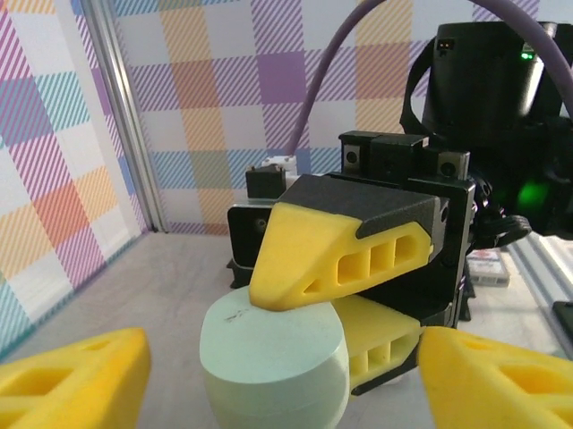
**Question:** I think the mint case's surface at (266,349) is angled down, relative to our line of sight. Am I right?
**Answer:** No.

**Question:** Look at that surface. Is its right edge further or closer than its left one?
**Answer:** Closer.

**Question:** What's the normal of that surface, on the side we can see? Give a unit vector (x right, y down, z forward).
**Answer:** x=-0.09, y=-0.92, z=-0.37

